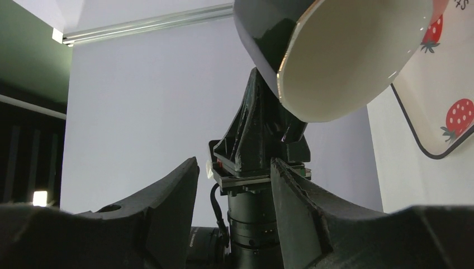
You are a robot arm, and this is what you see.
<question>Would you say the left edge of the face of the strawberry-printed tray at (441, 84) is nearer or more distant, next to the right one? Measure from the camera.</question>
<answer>More distant</answer>
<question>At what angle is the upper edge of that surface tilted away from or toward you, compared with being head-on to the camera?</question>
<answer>Toward by 5 degrees</answer>
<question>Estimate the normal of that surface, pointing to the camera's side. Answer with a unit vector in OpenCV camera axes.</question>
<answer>x=-0.99, y=0.08, z=0.15</answer>
